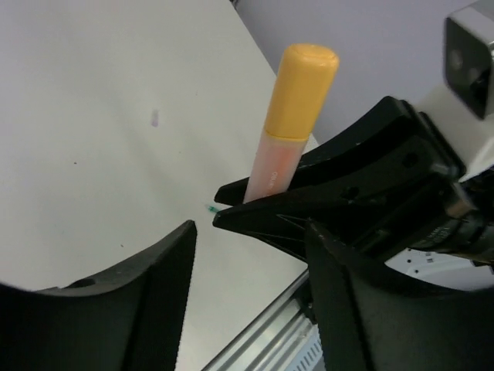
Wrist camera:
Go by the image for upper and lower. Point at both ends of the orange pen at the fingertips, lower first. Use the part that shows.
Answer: (260, 207) and (315, 43)
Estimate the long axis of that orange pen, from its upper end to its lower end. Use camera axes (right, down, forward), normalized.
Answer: [-0.17, 0.65, 0.74]
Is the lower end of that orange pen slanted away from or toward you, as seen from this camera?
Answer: Away from me
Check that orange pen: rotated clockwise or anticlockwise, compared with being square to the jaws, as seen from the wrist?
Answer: Clockwise
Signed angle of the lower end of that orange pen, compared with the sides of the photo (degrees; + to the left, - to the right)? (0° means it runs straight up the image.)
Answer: 18
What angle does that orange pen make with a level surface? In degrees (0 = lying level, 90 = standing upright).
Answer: 63°
